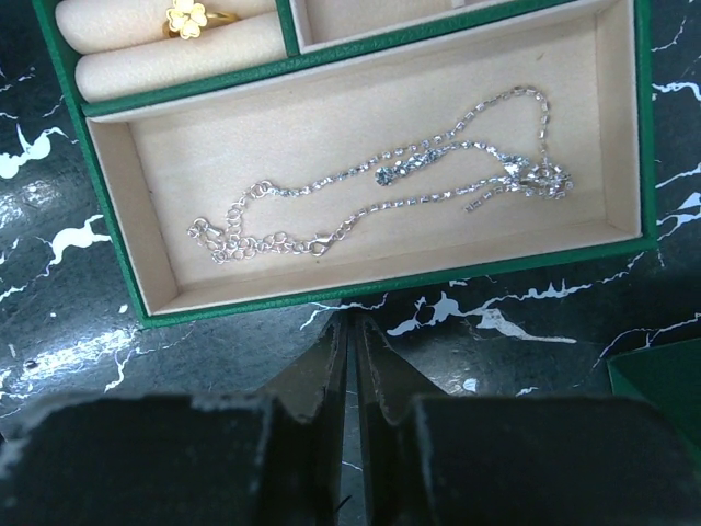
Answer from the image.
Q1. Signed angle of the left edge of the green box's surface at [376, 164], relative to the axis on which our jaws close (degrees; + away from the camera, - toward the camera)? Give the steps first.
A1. Normal (right, down, forward): x=-0.09, y=0.25, z=-0.97
Line between the fingertips: x=1.00, y=-0.01, z=-0.01
Result: 5

